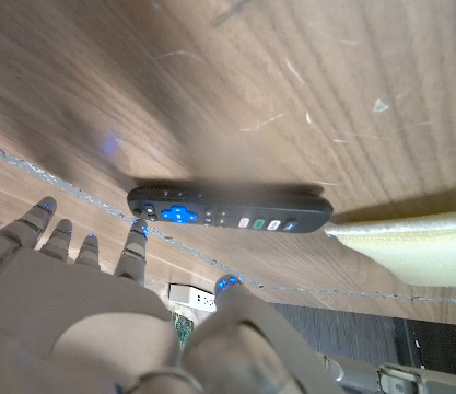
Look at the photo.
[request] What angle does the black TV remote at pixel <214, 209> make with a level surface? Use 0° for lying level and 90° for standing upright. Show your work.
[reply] Ends: left <127, 201>; right <331, 220>
Axis, right to left (right, down, forward): [-1.00, -0.08, -0.04]
Up: [-0.02, 0.90, -0.43]
Result: 2 degrees.
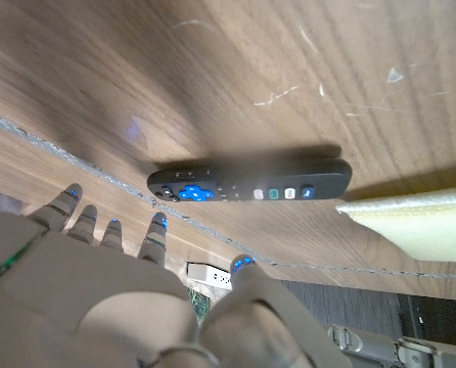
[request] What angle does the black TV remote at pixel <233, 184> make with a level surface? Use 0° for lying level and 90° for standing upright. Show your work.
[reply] Ends: right <351, 179>; left <147, 187>
Axis, left to right (right, down, forward): [0.99, -0.04, -0.16]
Up: [-0.04, 0.91, -0.42]
Result: 0 degrees.
